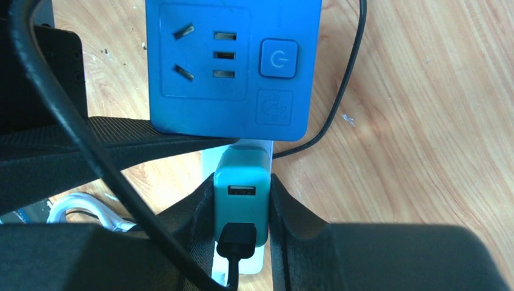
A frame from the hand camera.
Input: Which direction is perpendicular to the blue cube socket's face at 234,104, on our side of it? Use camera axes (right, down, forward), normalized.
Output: x=-0.02, y=0.31, z=-0.95
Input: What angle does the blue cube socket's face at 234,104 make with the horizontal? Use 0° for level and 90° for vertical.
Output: 18 degrees.
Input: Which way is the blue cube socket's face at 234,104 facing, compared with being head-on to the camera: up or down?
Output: Down.
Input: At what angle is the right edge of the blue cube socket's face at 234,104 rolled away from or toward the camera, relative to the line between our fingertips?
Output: Toward the camera by 1 degree.
